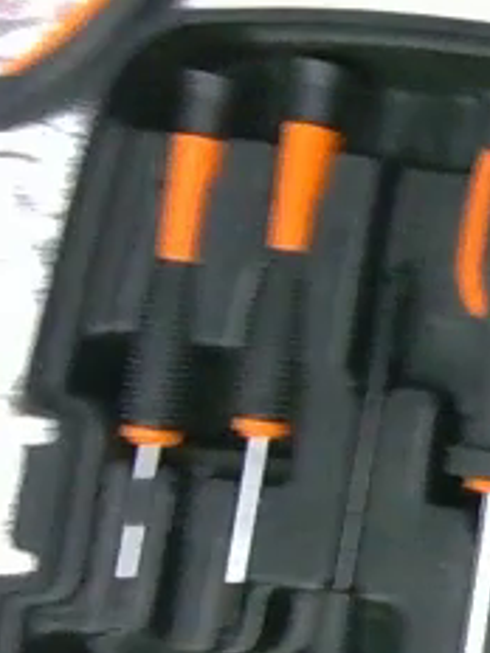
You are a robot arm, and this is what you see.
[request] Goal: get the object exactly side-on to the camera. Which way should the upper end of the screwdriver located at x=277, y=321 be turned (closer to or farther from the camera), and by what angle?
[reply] Turn it 1 deg closer to the camera.
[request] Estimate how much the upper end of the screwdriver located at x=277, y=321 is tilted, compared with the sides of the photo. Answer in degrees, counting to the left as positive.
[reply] -9
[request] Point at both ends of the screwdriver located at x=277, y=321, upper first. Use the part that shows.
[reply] x=321, y=60 and x=234, y=584
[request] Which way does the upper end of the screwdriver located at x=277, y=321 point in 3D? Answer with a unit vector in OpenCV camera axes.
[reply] (0.16, -0.99, 0.01)
